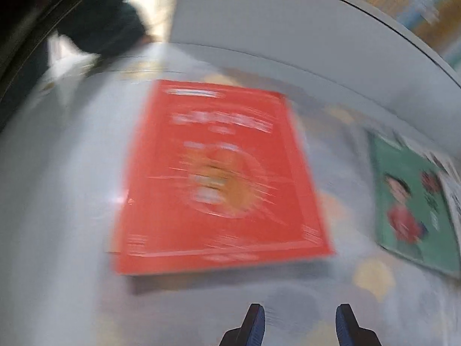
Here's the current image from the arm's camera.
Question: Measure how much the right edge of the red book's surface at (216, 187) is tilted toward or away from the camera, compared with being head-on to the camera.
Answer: 7° away from the camera

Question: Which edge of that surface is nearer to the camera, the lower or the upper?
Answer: the lower edge

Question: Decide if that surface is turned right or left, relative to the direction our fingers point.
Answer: right

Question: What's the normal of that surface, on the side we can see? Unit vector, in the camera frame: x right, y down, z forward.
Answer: [0.16, -0.61, -0.78]

